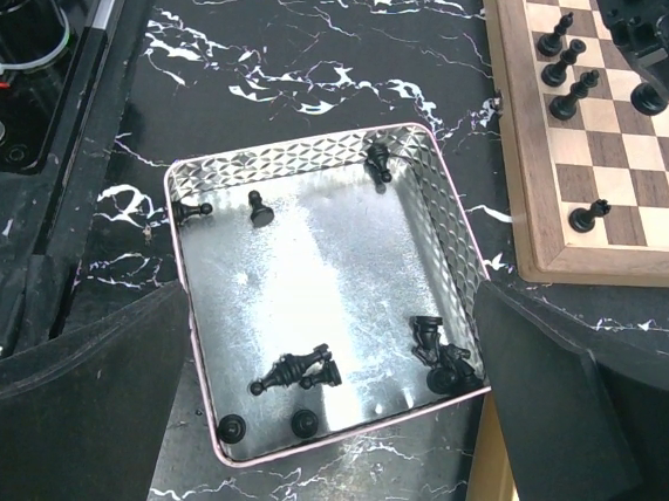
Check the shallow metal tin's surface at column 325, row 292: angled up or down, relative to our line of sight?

up

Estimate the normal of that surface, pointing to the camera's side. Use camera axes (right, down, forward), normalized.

[0.14, -0.33, -0.93]

